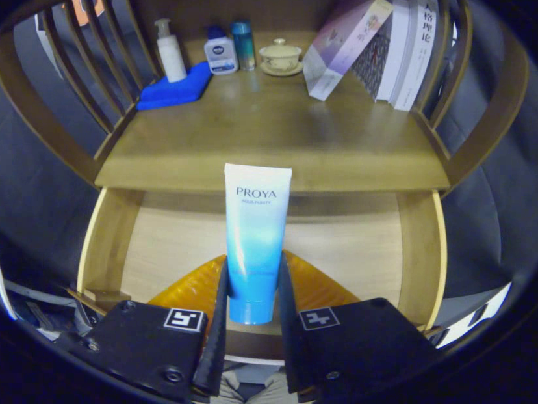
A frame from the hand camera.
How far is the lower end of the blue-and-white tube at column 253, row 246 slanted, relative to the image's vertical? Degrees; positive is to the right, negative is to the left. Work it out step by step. Ends: lower column 249, row 324; upper column 256, row 164
Result: -3
